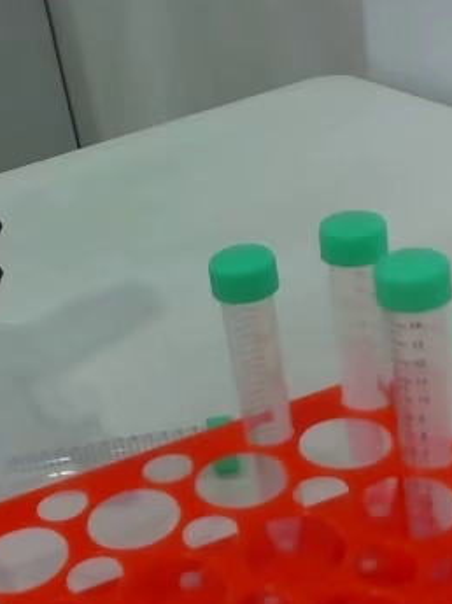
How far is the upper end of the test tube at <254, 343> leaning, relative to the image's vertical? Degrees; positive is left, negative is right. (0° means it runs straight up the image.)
10
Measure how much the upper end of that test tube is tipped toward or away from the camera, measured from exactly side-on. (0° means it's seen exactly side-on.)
toward by 40°
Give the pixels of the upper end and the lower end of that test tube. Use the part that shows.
<237, 245> and <273, 444>
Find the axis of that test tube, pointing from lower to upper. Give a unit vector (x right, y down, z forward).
x=-0.15, y=-0.79, z=-0.60
